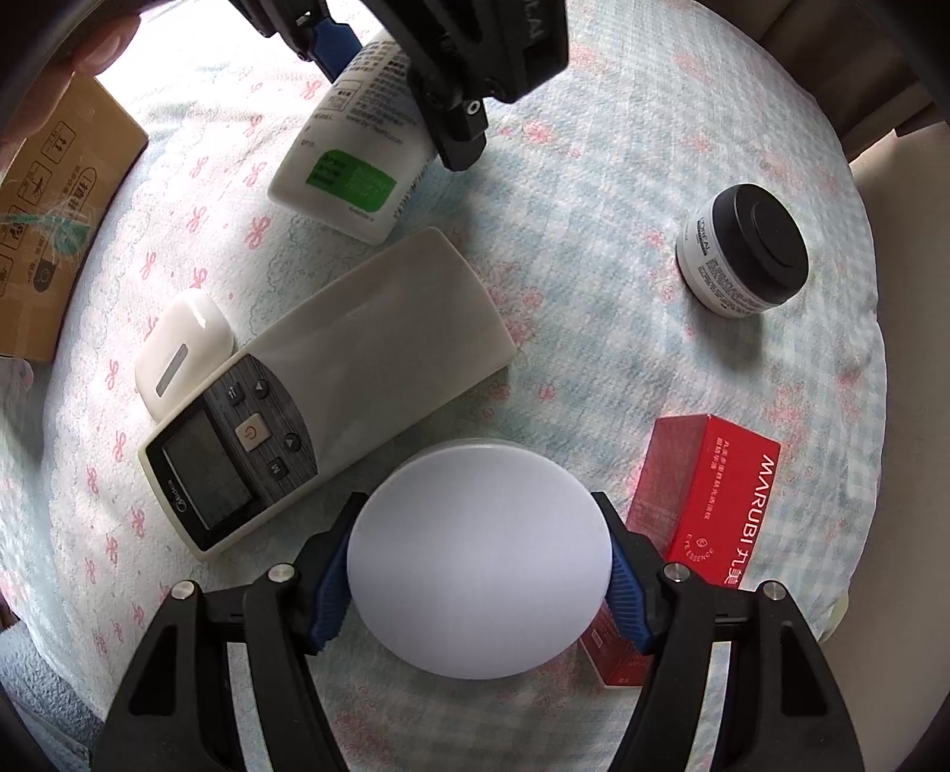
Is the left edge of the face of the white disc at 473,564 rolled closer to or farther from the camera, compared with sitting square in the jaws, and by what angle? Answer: closer by 1 degree
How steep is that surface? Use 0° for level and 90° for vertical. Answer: 10 degrees
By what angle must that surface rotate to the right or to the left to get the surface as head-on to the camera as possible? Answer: turn it left by 1 degree
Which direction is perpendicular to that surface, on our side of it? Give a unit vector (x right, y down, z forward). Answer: (0.03, -0.24, -0.97)
